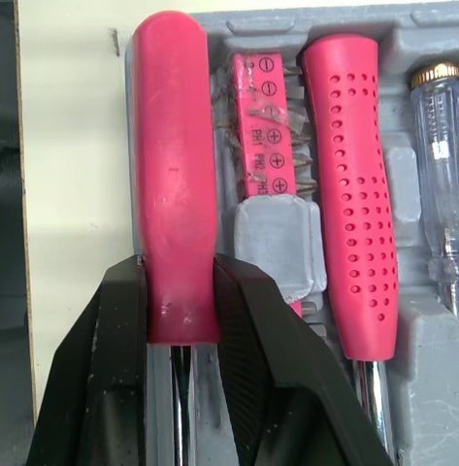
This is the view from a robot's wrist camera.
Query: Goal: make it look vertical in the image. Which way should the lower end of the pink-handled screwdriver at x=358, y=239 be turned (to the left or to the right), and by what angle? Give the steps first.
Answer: Ends: lower x=378, y=457; upper x=337, y=33
Result: Turn it 6° left.
